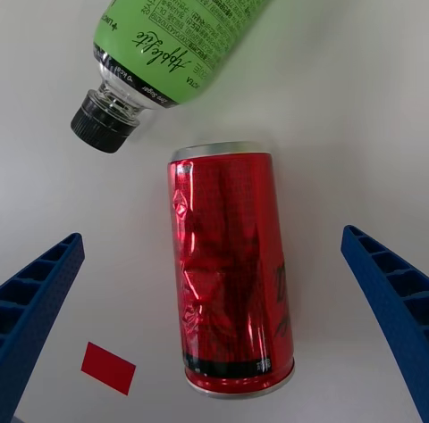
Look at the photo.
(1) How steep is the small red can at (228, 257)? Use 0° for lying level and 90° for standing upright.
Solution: 1°
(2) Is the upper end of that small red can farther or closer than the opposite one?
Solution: Closer
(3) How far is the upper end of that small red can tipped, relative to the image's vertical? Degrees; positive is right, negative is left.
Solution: -5
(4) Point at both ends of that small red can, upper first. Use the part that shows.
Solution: (217, 143) and (242, 397)
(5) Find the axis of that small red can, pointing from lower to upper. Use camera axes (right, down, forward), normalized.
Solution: (-0.09, -0.99, -0.07)
